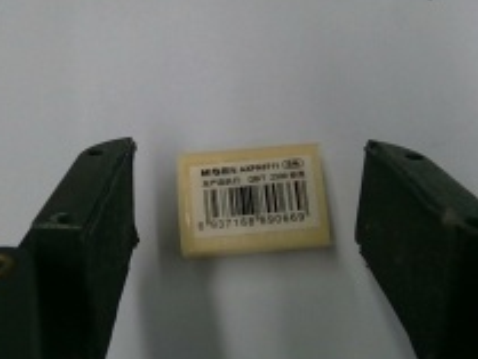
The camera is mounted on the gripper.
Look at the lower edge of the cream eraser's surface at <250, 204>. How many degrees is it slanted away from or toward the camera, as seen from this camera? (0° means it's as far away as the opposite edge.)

toward by 6 degrees

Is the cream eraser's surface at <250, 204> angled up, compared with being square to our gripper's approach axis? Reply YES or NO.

YES

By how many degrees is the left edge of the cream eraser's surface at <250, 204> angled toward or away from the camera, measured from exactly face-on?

toward by 1 degree

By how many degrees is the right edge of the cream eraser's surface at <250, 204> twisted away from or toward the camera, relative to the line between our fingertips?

toward by 5 degrees

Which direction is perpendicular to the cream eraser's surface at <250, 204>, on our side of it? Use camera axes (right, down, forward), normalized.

x=0.00, y=-0.16, z=-0.99

